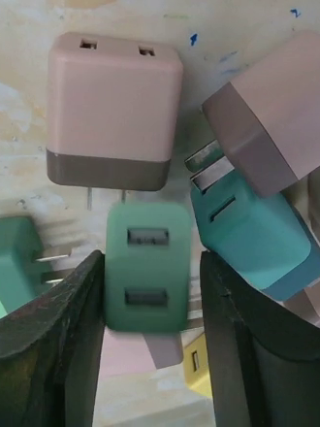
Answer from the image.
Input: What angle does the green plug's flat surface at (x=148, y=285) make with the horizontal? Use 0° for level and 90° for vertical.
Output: 36 degrees
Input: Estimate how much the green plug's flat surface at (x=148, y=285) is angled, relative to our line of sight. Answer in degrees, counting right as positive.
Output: 0
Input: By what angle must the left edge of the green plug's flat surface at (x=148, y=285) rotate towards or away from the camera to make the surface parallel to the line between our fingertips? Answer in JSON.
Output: {"turn": "away", "degrees": 2}
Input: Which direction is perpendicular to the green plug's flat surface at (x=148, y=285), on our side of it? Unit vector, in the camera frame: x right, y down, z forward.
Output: [0.03, 0.01, -1.00]
